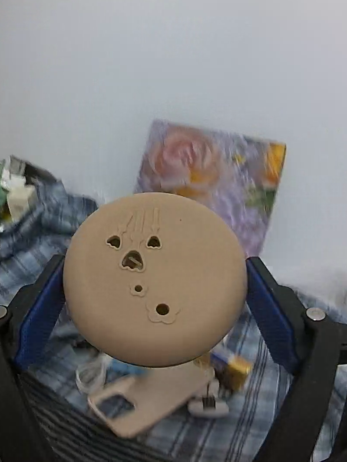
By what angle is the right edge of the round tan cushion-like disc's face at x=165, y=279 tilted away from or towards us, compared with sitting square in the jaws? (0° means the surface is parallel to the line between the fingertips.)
away by 1°
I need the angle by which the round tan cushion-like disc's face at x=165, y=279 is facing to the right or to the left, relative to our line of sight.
right by 4°
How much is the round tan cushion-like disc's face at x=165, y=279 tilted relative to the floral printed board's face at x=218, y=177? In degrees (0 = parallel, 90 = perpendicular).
43°
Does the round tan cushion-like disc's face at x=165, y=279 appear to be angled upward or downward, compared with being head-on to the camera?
up
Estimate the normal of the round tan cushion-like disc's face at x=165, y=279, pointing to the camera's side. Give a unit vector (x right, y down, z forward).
(0.09, -0.51, -0.86)
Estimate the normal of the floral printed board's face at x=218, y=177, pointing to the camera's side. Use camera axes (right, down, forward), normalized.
(-0.36, 0.06, -0.93)
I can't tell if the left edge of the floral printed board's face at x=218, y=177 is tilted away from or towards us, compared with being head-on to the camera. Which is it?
away
